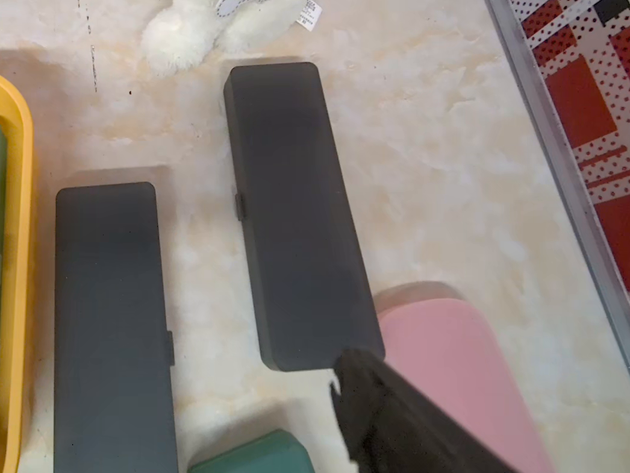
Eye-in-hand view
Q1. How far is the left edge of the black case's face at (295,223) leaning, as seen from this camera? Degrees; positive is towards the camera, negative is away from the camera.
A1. 19

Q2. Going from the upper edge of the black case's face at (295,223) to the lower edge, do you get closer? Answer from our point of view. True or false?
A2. True

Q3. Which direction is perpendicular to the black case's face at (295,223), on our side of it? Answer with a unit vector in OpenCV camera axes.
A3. [0.36, -0.22, -0.91]

